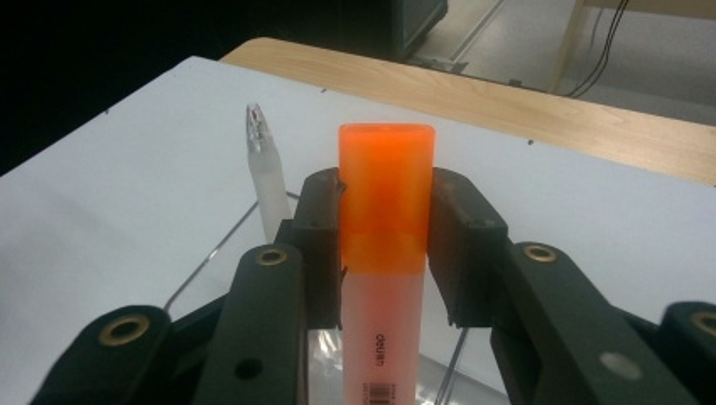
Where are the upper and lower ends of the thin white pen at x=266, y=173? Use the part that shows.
x=252, y=103 and x=279, y=240
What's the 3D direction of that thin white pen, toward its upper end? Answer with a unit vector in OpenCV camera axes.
x=-0.12, y=-0.95, z=-0.29
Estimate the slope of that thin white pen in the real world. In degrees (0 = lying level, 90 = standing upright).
58 deg
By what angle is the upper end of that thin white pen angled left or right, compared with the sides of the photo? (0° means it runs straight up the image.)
Left by 11 deg
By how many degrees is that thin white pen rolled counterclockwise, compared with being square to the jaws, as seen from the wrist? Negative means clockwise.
7
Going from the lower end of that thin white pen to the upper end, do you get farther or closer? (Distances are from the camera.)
Closer
